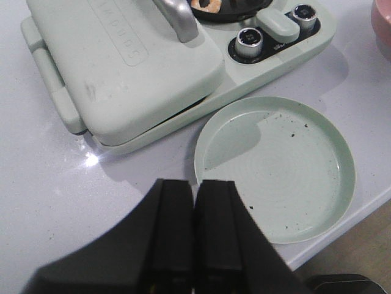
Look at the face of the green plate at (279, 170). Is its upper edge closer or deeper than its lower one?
deeper
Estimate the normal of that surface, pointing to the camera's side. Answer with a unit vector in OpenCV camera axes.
(-0.04, -0.43, -0.90)
